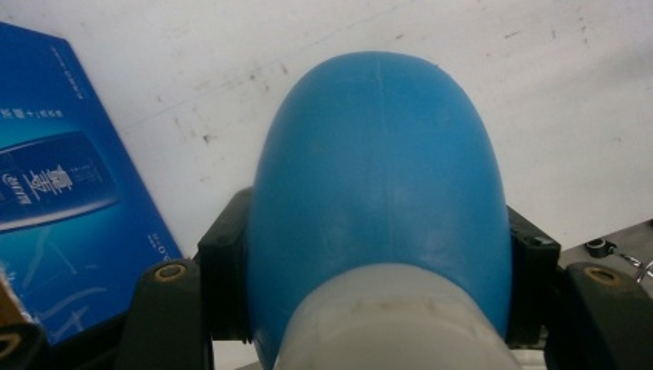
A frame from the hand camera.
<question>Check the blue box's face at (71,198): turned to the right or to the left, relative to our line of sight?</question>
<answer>to the right</answer>
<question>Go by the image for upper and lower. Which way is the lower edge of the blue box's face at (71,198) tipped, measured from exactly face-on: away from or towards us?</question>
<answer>towards us</answer>
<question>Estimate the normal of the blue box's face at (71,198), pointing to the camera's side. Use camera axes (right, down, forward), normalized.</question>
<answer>x=0.93, y=-0.36, z=-0.07</answer>
